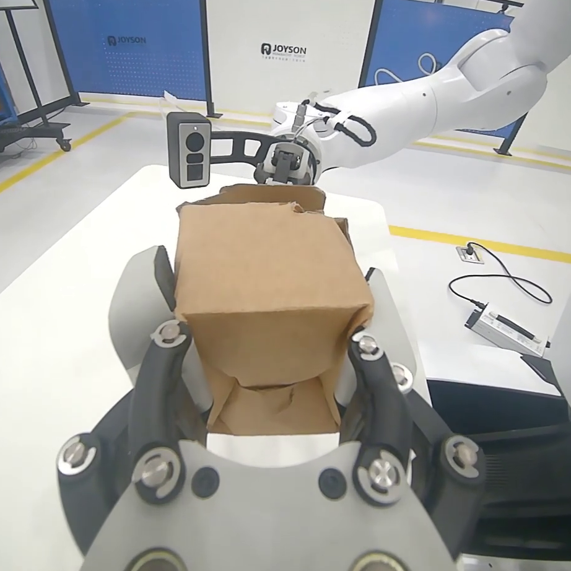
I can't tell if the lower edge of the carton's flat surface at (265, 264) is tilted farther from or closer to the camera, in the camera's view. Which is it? Closer.
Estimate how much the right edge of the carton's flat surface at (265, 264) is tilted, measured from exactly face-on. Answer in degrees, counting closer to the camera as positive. -2
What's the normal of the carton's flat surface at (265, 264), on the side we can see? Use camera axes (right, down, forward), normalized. [0.08, -0.64, -0.76]
